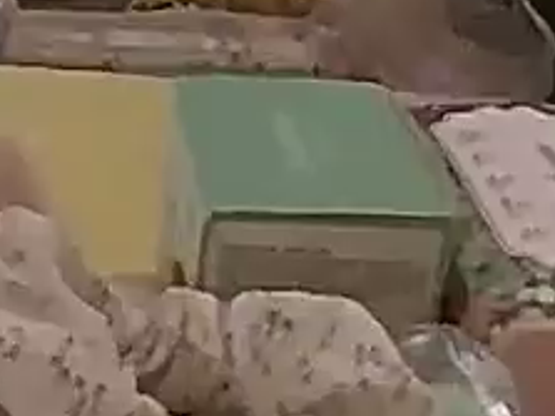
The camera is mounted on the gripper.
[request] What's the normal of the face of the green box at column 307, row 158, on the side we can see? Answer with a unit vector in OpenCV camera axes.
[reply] (0.10, -0.89, -0.44)
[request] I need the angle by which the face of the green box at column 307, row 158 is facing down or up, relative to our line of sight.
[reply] up by 65 deg
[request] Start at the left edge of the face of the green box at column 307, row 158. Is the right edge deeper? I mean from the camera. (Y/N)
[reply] Y
